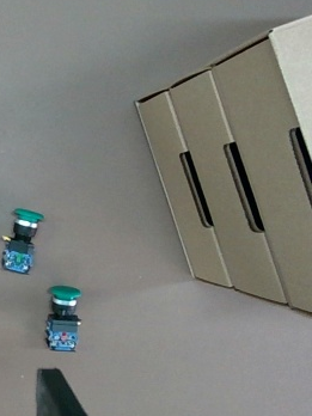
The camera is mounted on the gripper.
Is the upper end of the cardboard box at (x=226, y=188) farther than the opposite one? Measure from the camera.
no
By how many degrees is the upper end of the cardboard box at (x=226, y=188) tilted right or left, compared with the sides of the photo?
18° left
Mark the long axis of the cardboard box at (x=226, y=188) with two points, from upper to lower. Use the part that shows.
(x=190, y=76) and (x=263, y=304)
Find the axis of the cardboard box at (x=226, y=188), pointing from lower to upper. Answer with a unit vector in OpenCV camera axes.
[-0.28, -0.95, -0.15]
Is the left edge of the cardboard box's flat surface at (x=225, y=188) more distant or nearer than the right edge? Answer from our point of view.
more distant
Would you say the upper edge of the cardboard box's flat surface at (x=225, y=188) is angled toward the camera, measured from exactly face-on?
yes
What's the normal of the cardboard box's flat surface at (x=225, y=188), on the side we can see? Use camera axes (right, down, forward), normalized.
[-0.87, 0.31, -0.38]
